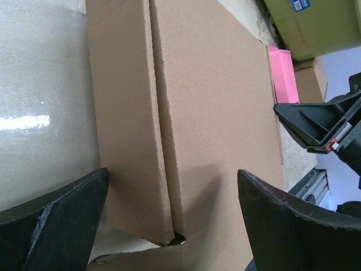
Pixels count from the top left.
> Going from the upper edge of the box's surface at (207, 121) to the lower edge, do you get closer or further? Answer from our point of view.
closer
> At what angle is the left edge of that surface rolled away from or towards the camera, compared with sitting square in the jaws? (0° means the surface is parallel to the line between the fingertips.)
52° towards the camera
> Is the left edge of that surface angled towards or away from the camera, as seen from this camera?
towards the camera
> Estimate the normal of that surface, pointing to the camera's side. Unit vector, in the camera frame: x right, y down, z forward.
(0.79, -0.12, -0.60)
